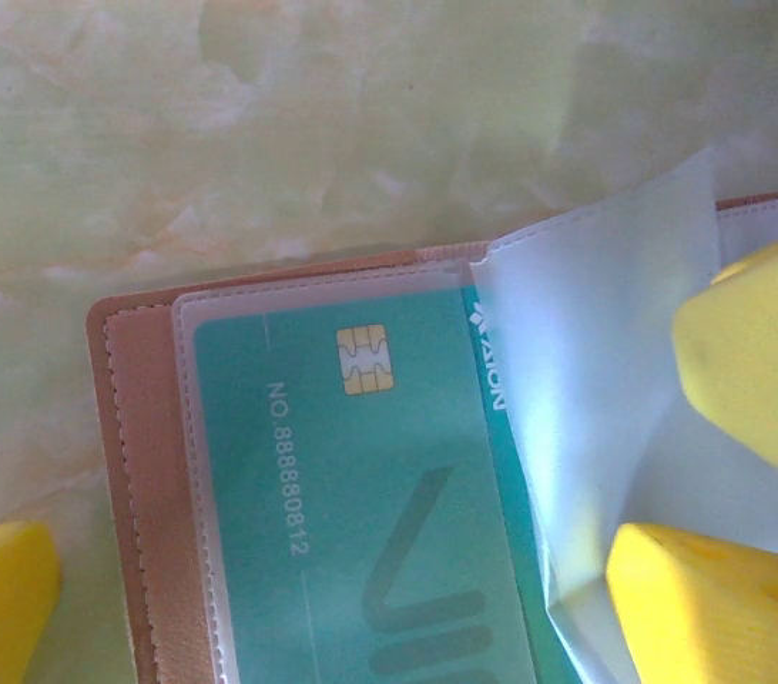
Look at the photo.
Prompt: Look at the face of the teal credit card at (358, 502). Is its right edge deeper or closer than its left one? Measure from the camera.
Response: Deeper.

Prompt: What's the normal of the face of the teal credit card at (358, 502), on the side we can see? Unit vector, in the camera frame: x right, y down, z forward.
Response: [0.19, -0.11, -0.97]

